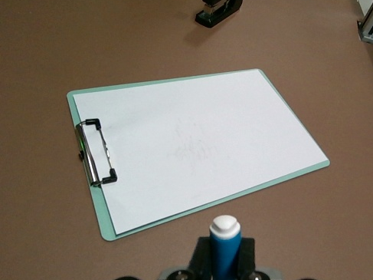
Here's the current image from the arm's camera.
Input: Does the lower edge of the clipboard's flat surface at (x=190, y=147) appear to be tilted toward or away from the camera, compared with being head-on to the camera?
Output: toward
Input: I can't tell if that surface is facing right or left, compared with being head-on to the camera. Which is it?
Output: right
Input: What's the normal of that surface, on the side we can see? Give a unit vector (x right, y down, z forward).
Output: [0.11, -0.64, -0.76]
